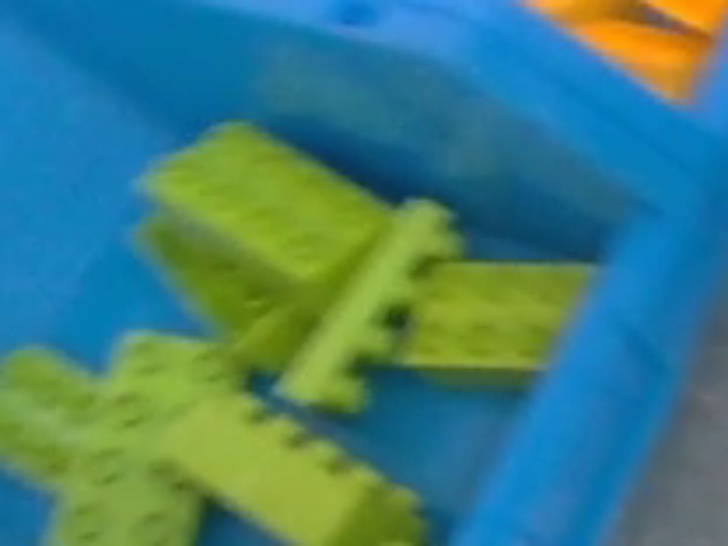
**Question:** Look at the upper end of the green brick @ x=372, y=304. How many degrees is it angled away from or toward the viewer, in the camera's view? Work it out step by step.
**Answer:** Ends: upper x=437, y=205; lower x=304, y=408
Axis, lower to upper (right, down, forward): (0.51, -0.86, 0.10)
Result: away from the viewer by 5°

